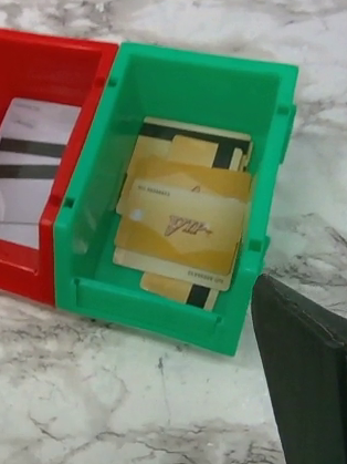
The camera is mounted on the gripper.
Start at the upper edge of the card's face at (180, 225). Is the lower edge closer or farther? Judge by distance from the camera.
Closer.
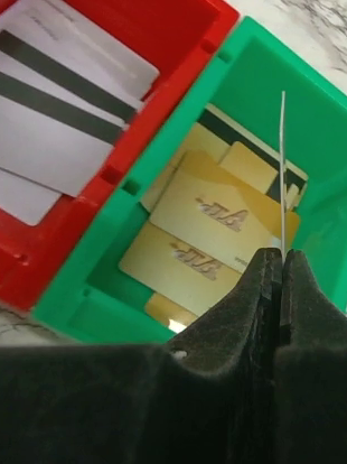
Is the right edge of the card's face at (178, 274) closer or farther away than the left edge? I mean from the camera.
Farther away.
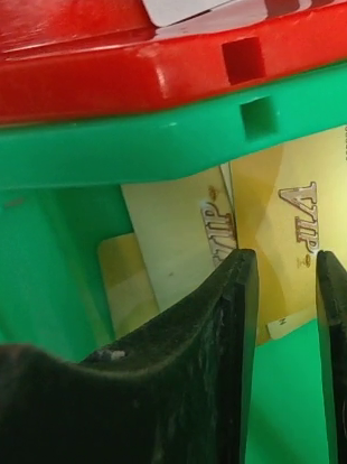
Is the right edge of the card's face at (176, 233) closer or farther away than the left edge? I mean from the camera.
Farther away.
